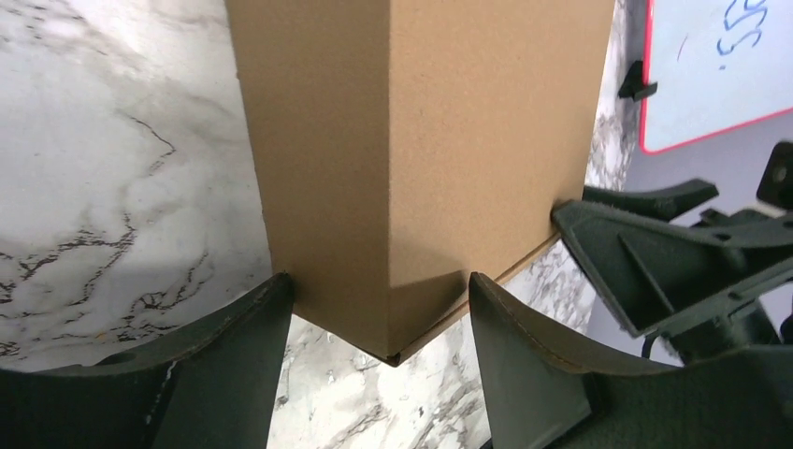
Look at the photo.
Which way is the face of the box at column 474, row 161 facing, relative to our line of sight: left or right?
Right.

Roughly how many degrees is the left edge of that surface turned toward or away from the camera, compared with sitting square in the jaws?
49° toward.

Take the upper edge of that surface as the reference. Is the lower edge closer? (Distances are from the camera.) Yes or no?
No.

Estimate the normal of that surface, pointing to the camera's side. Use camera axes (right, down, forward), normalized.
x=0.76, y=0.26, z=-0.60

